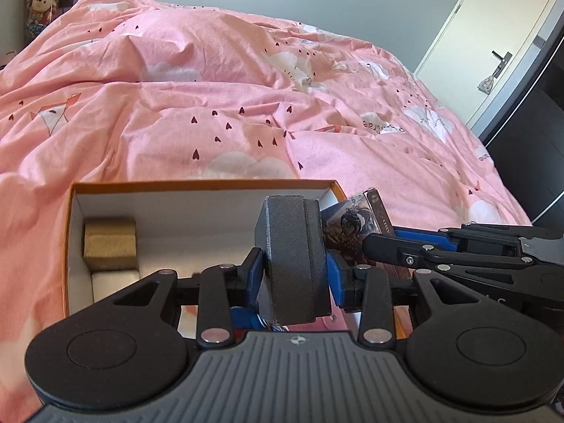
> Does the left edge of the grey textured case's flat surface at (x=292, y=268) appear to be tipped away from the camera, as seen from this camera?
no
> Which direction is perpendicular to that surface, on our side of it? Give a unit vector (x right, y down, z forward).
[0.18, -0.17, -0.97]
